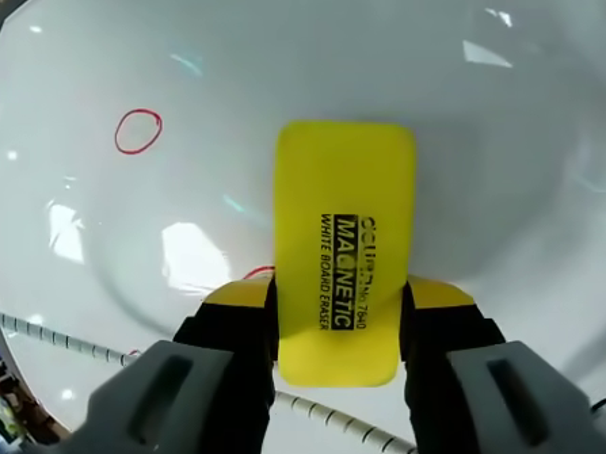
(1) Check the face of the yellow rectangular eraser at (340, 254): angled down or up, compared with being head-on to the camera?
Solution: down
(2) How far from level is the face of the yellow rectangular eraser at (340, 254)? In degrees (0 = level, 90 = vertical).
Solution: 4°
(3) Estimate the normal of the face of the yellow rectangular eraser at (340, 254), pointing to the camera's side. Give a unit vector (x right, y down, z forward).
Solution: (-0.08, 0.14, -0.99)
